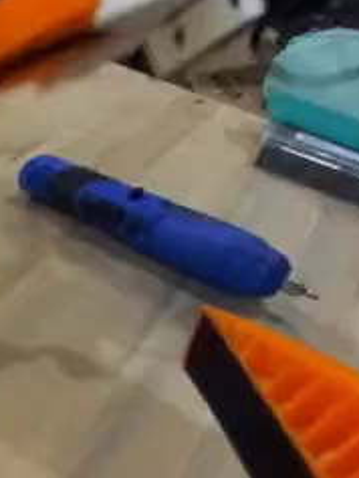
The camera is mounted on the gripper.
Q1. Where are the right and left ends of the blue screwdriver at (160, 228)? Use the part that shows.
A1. (315, 298) and (23, 167)

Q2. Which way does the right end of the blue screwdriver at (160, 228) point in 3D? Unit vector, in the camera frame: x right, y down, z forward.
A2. x=0.88, y=0.45, z=-0.16

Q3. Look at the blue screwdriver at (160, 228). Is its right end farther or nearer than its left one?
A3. nearer

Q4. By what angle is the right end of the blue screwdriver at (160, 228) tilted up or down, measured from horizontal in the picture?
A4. down by 24°

